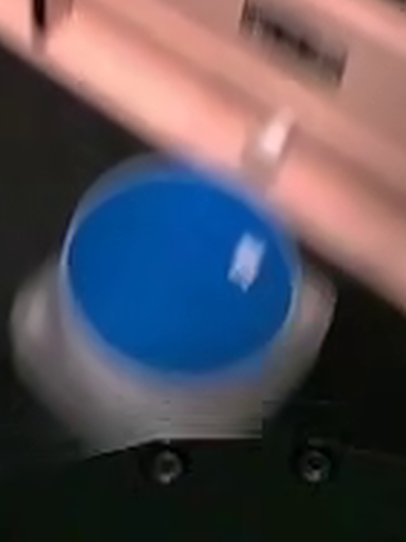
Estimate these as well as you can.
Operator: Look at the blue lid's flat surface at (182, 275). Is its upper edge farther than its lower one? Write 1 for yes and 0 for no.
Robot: 1
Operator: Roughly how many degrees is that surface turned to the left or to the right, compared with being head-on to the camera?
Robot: Right by 2 degrees.
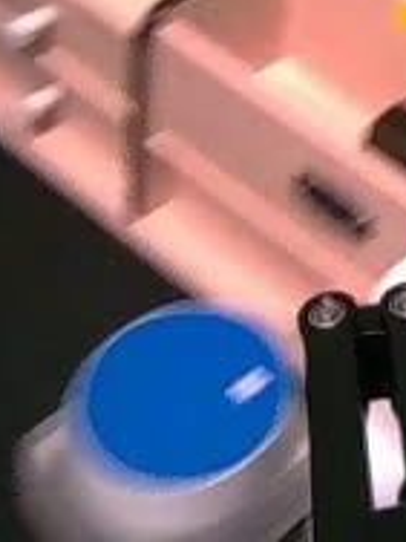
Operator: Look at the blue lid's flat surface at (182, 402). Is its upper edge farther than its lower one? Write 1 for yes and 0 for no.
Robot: 1
